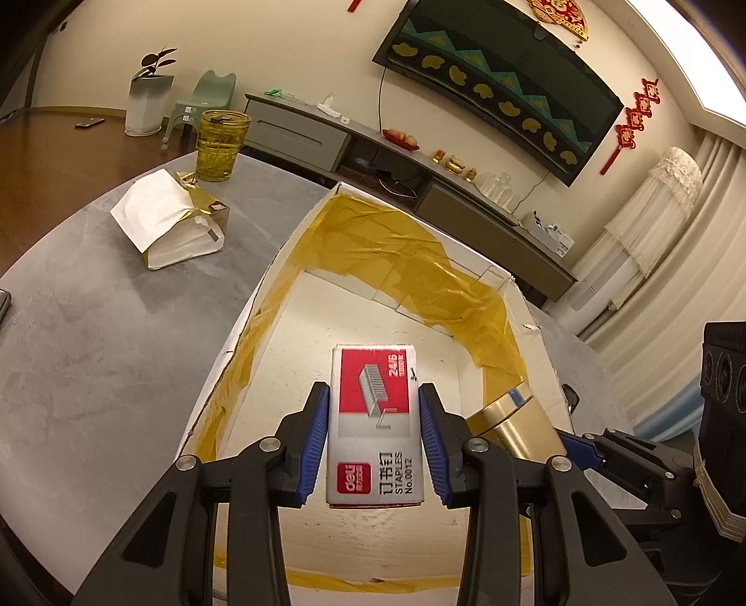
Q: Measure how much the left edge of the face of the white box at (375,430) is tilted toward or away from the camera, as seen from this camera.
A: toward the camera by 2°
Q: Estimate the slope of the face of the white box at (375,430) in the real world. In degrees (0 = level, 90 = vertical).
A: 26°
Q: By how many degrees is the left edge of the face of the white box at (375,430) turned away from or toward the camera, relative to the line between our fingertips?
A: 0°
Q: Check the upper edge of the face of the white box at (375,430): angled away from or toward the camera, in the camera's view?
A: away from the camera
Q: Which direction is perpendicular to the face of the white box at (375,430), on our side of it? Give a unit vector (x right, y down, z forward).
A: x=0.02, y=-0.63, z=-0.78
